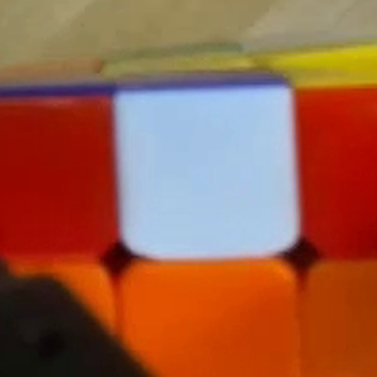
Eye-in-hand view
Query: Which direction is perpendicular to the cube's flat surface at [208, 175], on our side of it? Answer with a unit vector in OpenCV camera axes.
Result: (0.09, 0.15, -0.98)
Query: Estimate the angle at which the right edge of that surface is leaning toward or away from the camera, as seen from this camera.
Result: Away from the camera by 6 deg.
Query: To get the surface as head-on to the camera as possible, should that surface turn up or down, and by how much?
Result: Turn it up by 8 deg.
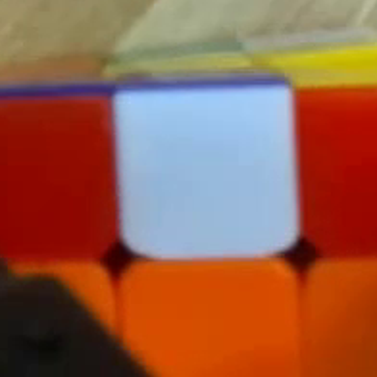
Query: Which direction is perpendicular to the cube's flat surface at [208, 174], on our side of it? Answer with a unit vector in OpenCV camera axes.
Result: (0.13, 0.02, -0.99)
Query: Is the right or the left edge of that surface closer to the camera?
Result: The left edge.
